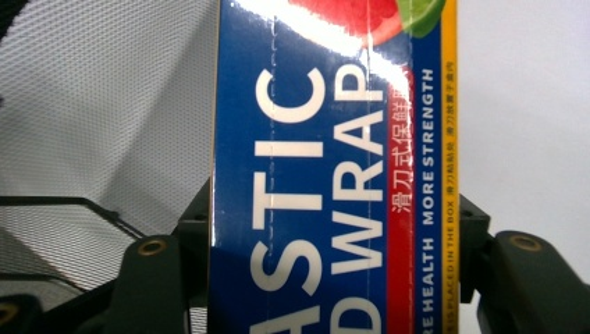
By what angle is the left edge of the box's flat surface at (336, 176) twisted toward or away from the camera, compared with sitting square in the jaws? Away by 4 degrees.
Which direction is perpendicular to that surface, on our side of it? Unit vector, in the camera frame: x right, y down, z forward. x=-0.06, y=-0.02, z=-1.00
